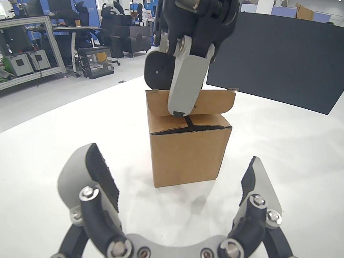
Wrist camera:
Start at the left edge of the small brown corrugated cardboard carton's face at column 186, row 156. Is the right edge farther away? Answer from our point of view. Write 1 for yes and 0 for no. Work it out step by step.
Normal (right, down, forward): (0.15, 0.54, -0.83)
Result: 1
